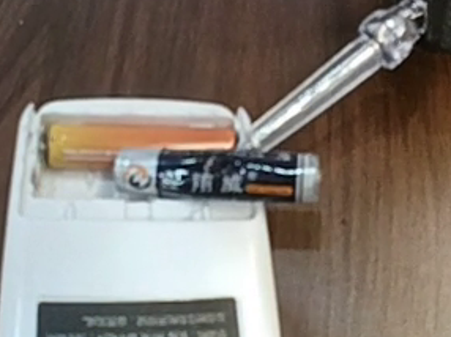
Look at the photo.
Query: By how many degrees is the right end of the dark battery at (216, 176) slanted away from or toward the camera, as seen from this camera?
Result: 7 deg toward
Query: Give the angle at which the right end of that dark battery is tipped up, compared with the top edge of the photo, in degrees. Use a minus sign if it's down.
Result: -1
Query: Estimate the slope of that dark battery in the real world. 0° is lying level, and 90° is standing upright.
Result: 1 deg
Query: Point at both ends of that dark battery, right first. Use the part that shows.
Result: (319, 178) and (114, 173)
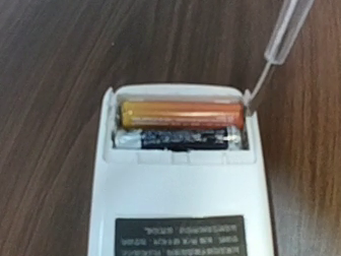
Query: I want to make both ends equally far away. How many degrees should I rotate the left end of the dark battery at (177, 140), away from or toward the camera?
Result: Turn it 1 deg away from the camera
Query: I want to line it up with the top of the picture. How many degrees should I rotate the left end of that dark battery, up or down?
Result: 0 deg
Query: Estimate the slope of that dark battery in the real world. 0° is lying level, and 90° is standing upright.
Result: 19 deg
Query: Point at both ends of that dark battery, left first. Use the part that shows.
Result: (114, 139) and (241, 139)
